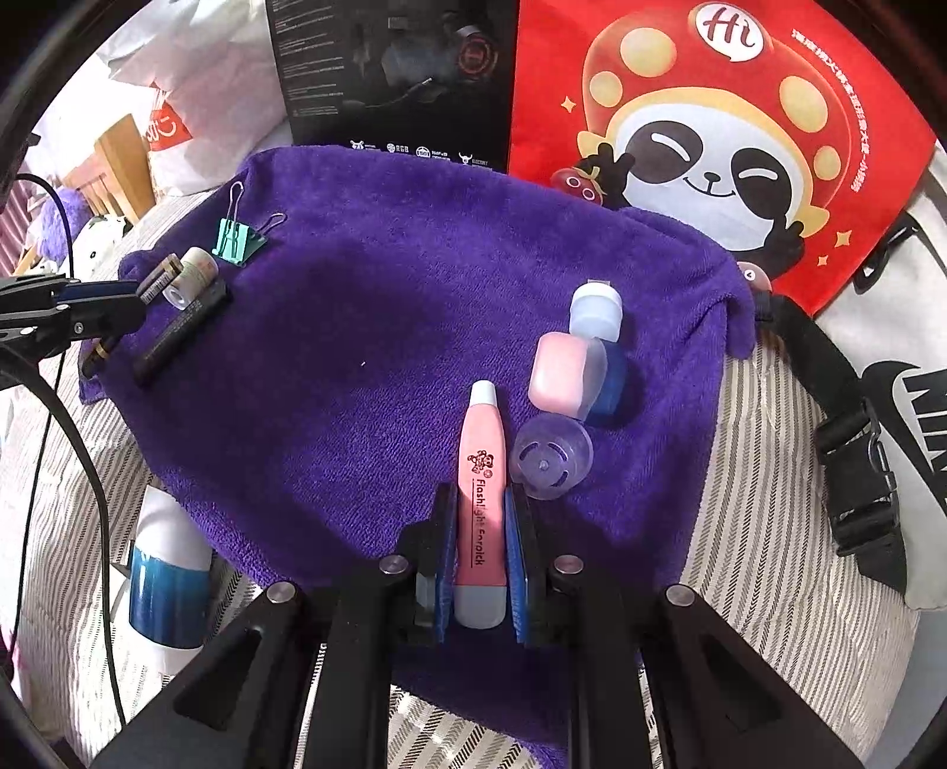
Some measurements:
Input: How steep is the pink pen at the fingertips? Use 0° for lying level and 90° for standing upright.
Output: 5 degrees
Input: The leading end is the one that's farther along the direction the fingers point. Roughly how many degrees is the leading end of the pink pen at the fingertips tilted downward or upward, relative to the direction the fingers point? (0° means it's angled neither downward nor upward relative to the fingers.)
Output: up by 45 degrees
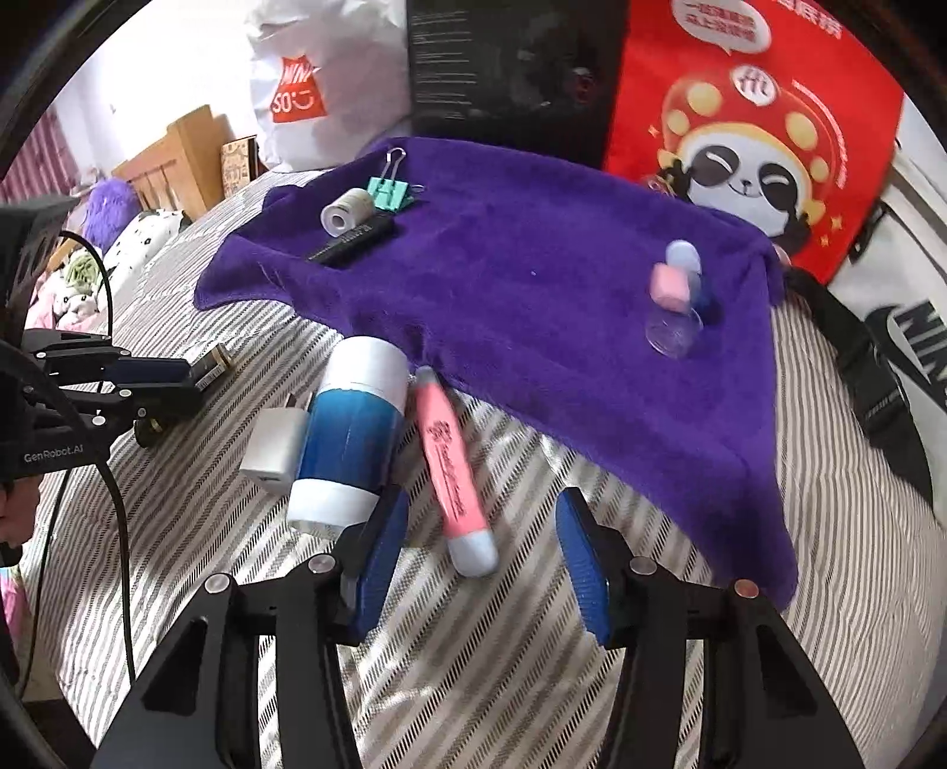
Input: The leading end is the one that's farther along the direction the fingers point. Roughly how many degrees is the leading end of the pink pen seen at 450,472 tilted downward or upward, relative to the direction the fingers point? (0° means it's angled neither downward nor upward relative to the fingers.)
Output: up by 43 degrees
